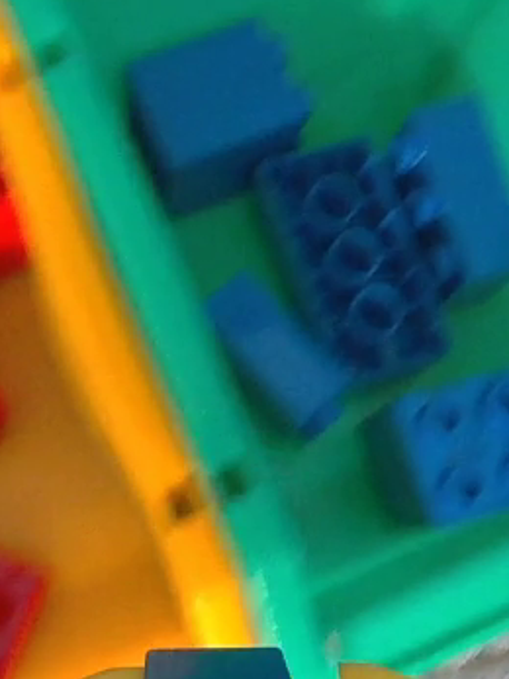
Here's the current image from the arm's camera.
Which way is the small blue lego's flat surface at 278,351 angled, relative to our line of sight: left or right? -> Right
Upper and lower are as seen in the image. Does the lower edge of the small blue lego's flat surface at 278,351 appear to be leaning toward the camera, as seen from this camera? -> Yep
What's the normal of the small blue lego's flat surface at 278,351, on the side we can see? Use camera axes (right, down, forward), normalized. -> (0.11, -0.26, -0.96)
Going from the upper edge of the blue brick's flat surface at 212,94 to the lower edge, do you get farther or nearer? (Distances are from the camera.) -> Nearer
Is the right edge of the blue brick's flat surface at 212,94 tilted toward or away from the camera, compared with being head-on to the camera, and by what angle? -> 5 deg away
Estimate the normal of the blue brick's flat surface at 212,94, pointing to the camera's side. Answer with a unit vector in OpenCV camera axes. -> (0.13, -0.20, -0.97)
